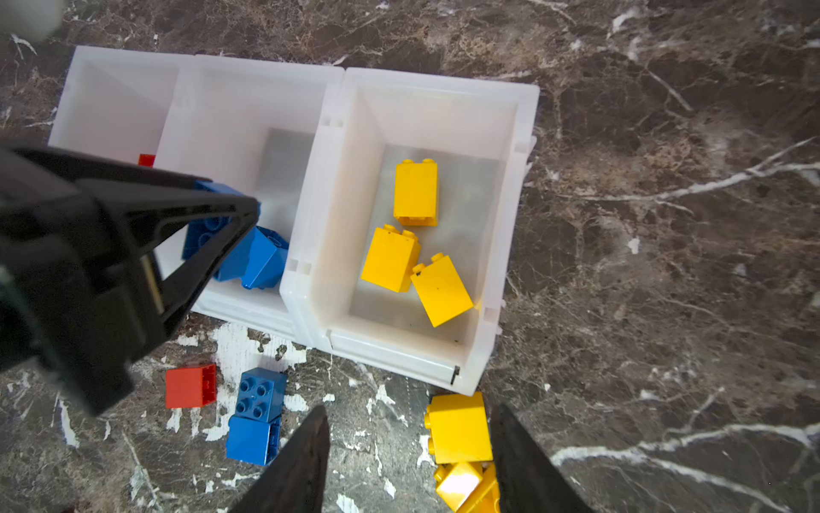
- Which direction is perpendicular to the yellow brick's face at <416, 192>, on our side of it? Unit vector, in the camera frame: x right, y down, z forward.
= x=-0.18, y=-0.10, z=-0.98
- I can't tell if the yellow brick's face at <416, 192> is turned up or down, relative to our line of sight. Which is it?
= Up
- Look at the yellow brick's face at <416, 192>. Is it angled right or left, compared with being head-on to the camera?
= Left
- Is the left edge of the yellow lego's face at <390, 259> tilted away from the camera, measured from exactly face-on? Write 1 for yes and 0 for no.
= 1
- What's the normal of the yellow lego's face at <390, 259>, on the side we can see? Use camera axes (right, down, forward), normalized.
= x=-0.18, y=-0.12, z=-0.98
